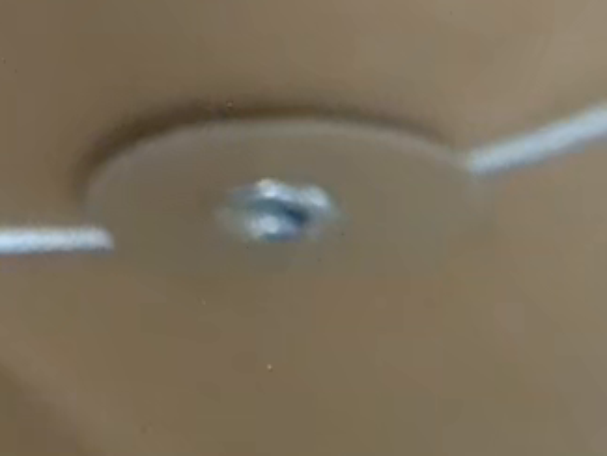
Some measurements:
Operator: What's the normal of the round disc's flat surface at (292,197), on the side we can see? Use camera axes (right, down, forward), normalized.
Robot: x=0.15, y=0.81, z=-0.57
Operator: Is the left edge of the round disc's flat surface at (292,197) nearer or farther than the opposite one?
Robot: nearer
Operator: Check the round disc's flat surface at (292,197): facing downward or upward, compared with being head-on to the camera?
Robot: down
